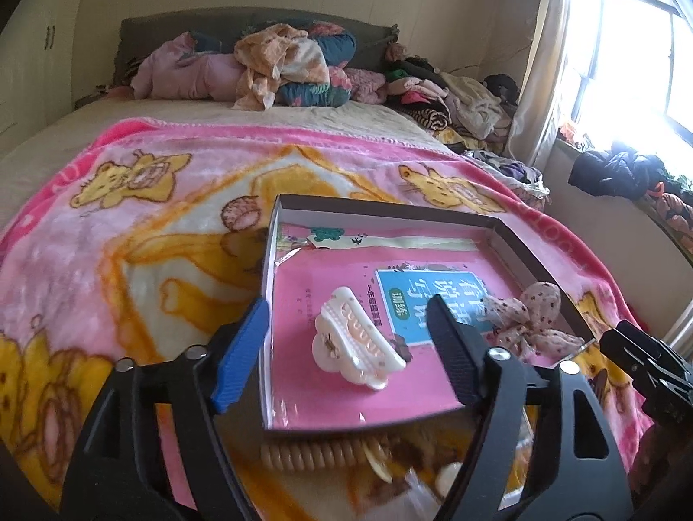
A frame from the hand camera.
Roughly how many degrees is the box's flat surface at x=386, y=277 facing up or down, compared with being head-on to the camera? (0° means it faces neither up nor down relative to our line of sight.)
47° up.
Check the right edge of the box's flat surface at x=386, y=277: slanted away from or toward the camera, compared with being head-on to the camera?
Away.
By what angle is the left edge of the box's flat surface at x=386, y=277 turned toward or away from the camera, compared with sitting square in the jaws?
10° toward.
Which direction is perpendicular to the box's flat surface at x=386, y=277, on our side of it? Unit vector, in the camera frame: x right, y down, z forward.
x=0.19, y=-0.74, z=-0.64
